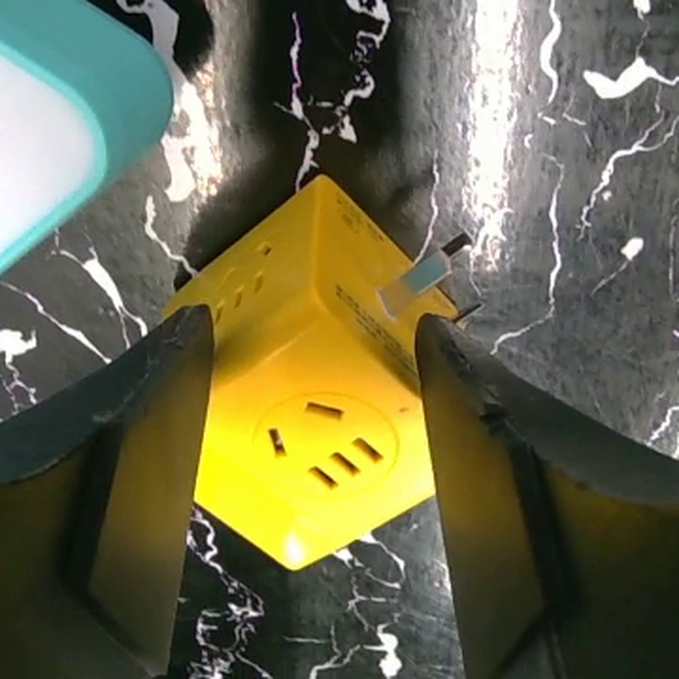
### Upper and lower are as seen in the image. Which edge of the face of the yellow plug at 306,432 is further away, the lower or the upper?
lower

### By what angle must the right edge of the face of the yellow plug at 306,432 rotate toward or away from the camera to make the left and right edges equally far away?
turn it 3° away from the camera

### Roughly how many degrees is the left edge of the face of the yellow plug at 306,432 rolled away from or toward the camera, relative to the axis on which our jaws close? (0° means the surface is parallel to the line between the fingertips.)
1° away

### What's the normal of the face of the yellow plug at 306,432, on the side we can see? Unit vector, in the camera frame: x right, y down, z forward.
[0.00, 0.61, -0.79]

